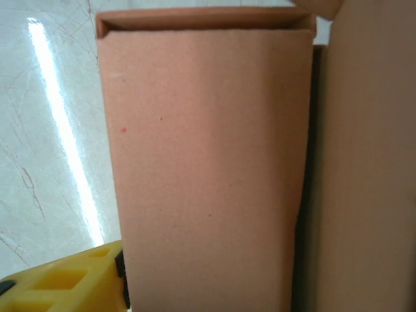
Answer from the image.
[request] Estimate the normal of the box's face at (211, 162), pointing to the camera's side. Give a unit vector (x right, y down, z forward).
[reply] [-0.04, 0.28, -0.96]
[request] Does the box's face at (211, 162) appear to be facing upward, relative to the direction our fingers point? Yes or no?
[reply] Yes.
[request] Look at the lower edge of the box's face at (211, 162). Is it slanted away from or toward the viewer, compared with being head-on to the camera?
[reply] Away from the viewer.
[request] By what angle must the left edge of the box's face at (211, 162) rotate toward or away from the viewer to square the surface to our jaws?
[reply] Turn it 3 degrees toward the viewer.
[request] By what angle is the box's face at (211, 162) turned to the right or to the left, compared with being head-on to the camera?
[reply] 2 degrees to the left.
